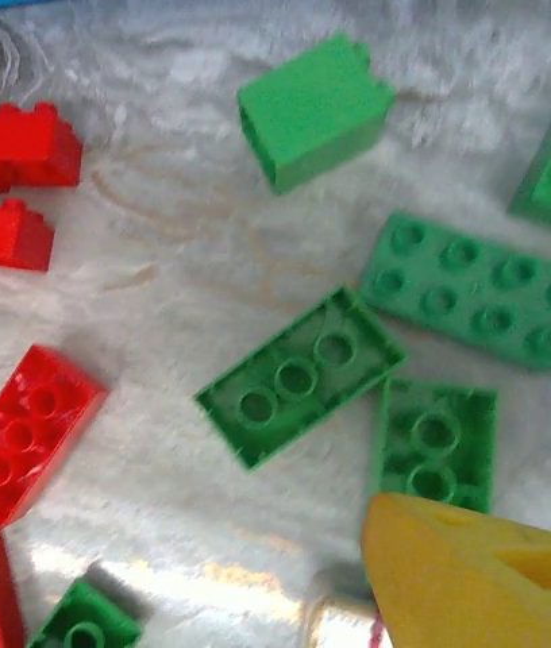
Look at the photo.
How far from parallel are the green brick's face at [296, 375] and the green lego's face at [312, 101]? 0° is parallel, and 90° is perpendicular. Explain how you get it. Normal (right, down, forward): (-0.03, -0.10, -0.99)
Other normal: (0.01, -0.09, -1.00)
Result: 2 degrees
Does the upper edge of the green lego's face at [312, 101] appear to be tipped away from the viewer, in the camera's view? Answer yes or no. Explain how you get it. Normal (right, down, forward): (0.01, -0.09, -1.00)
Result: yes
